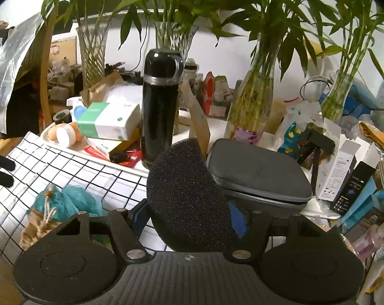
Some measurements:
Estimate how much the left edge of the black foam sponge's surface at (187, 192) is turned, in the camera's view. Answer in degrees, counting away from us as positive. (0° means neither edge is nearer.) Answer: 6
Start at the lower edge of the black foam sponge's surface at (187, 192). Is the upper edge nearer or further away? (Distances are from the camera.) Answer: further away
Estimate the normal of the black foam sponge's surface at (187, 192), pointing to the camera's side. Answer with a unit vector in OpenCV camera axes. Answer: (-0.07, -0.73, -0.68)
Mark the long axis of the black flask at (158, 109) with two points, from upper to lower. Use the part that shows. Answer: (165, 49) and (153, 169)
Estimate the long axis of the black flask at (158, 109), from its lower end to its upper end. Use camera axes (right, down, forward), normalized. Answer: (0.19, -0.75, -0.64)
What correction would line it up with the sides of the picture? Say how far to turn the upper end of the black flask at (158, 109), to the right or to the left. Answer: turn it 6° to the left
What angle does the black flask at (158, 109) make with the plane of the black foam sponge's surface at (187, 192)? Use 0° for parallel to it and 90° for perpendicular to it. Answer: 75°
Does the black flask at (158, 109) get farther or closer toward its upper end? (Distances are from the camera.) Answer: closer
